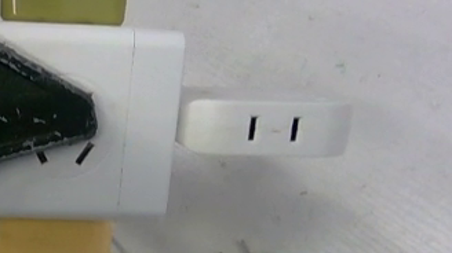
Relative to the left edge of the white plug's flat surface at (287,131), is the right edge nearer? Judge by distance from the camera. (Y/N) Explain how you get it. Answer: Normal (right, down, forward): (0.57, 0.05, -0.82)
Result: N
